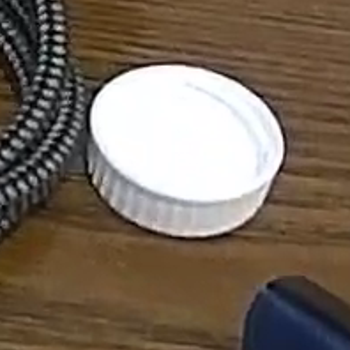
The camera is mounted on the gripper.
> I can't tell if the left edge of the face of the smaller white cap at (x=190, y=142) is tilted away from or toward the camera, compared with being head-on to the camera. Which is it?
toward the camera
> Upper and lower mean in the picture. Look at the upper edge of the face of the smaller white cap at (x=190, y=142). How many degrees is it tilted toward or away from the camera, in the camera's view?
45° away from the camera
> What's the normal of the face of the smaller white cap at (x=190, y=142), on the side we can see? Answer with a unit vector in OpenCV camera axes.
[0.23, -0.68, -0.70]
